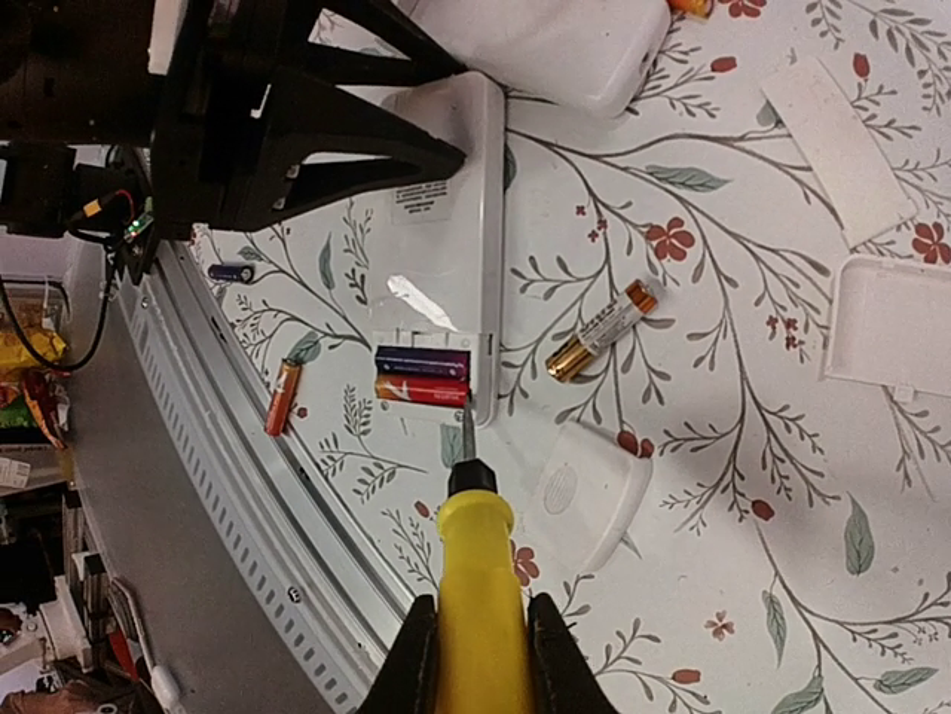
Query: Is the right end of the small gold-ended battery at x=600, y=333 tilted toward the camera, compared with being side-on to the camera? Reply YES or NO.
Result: YES
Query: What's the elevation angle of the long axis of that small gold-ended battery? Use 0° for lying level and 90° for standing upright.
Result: 0 degrees.
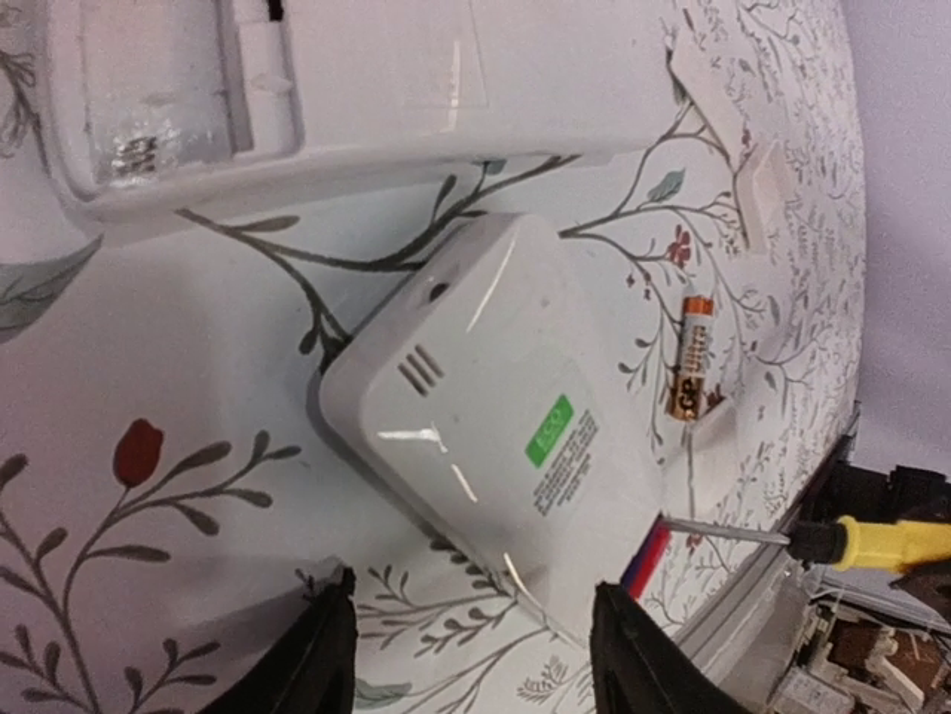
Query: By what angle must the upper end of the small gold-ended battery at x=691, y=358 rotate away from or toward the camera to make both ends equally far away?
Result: Turn it away from the camera by 3 degrees.
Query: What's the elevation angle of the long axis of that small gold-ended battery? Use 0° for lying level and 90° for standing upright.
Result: 0 degrees.
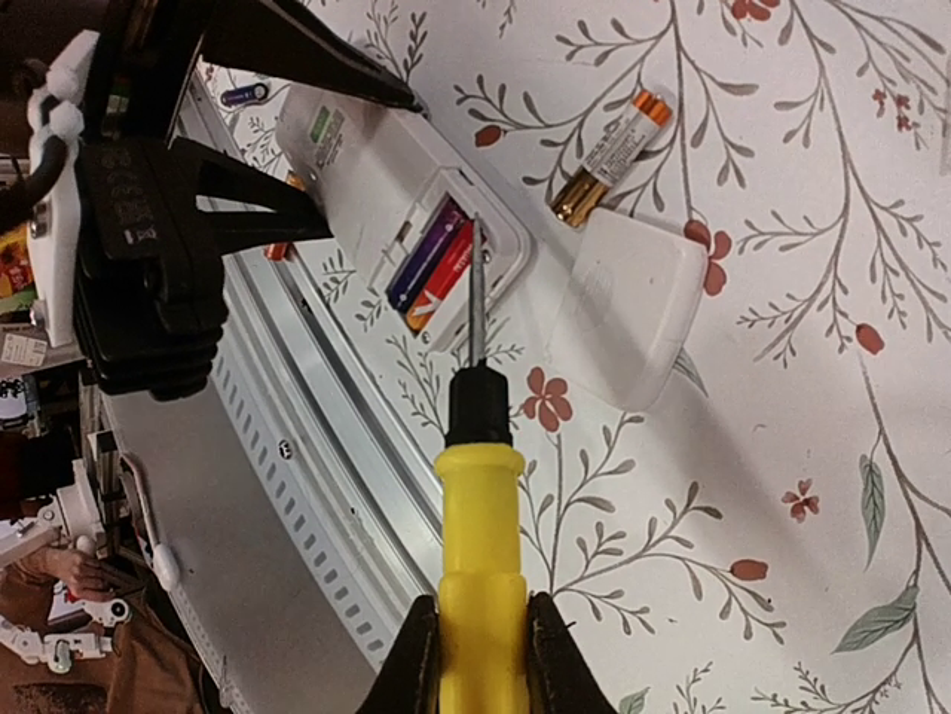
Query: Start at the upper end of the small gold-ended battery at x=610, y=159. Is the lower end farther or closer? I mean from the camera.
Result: Farther.
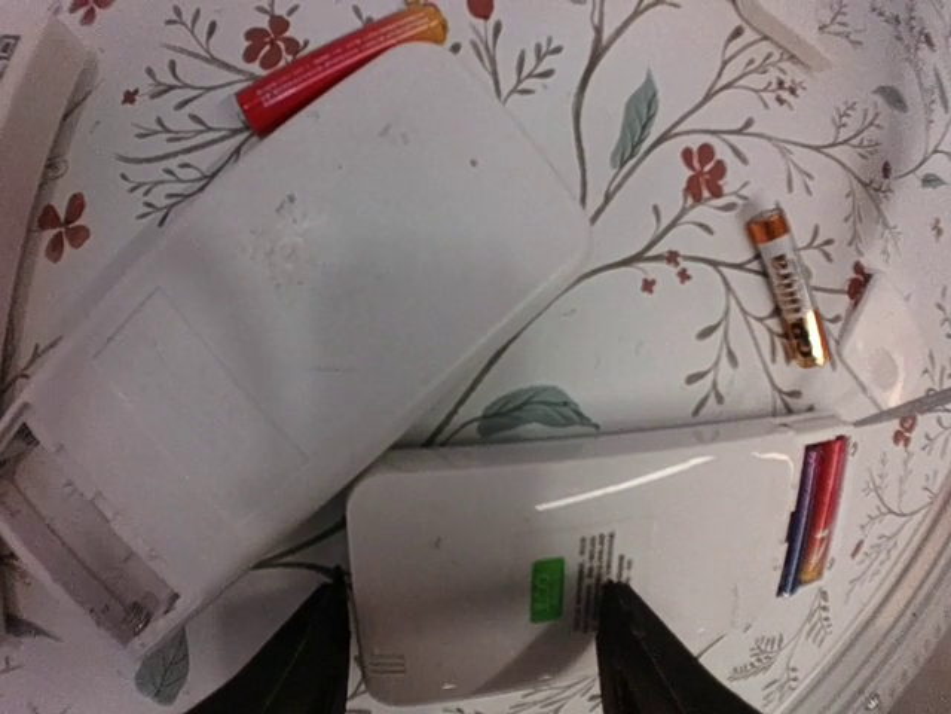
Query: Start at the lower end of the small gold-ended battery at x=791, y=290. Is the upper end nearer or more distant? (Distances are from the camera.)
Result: Nearer.
